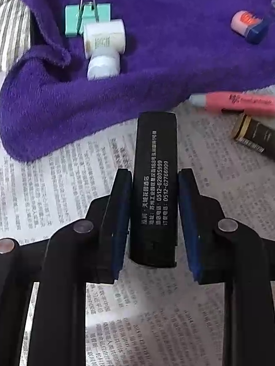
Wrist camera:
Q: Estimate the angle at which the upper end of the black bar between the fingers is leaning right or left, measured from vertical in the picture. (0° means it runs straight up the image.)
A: Right by 1 deg
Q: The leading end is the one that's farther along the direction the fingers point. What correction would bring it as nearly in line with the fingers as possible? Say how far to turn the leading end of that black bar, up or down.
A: Turn it down by 42 deg
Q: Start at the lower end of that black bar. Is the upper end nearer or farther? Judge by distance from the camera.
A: Farther
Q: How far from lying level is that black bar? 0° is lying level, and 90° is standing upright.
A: 0 deg
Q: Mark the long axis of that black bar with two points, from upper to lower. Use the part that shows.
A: (155, 112) and (152, 268)
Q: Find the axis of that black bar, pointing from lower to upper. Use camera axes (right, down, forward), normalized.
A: (0.04, -0.96, 0.28)
